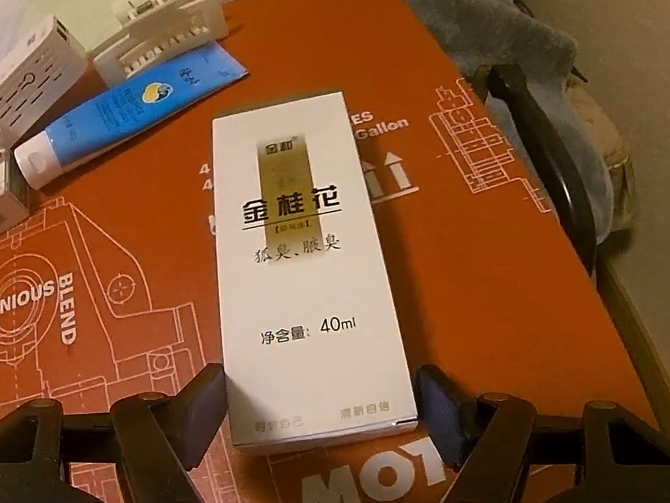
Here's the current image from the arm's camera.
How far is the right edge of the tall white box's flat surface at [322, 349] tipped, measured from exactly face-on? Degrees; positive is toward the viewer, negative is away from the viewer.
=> 7
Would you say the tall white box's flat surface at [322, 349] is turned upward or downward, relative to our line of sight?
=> up
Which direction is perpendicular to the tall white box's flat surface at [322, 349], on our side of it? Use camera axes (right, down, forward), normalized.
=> x=-0.10, y=-0.49, z=-0.86
